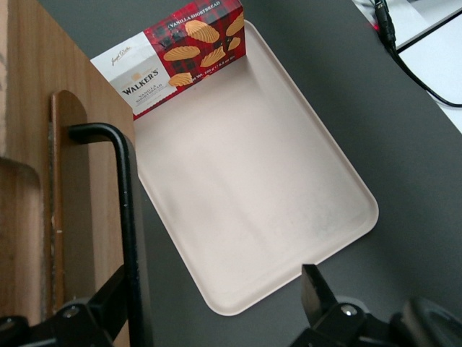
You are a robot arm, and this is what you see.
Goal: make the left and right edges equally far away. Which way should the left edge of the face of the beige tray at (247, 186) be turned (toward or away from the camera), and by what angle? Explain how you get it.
Normal (right, down, forward): [-0.06, -0.17, -0.98]
Result: 0°.
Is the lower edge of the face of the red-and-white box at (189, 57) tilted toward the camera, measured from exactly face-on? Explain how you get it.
Normal (right, down, forward): [0.49, 0.84, -0.23]
Result: No.
